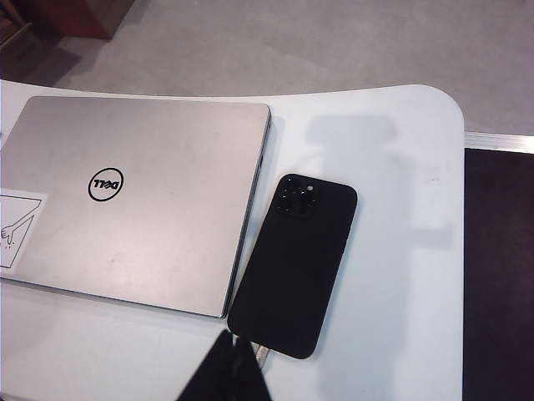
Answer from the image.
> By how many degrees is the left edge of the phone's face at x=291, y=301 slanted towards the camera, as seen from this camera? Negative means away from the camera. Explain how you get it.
Normal (right, down, forward): (-0.17, -0.33, -0.93)
Result: -6
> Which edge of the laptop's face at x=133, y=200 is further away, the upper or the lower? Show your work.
Normal (right, down, forward): (-0.20, -0.41, -0.89)
Result: Upper
